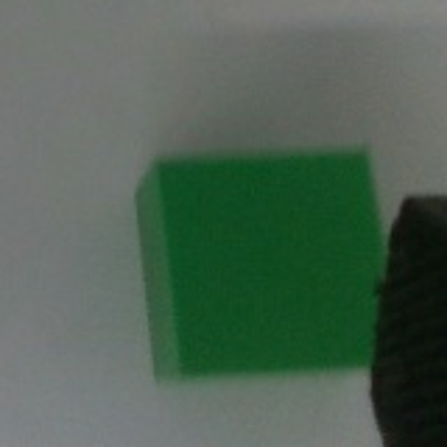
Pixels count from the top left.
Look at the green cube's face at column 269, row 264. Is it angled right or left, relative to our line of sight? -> Right
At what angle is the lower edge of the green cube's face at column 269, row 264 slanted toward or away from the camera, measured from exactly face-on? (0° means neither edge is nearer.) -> Toward by 9 deg
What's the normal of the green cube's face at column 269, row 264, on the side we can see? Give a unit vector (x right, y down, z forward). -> [0.12, -0.19, -0.98]
